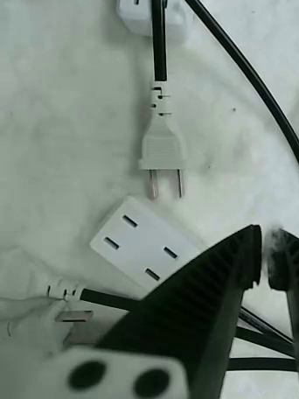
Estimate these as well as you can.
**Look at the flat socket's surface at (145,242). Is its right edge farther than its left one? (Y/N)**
N

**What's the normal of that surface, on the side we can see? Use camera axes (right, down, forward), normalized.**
[-0.21, 0.02, -0.98]

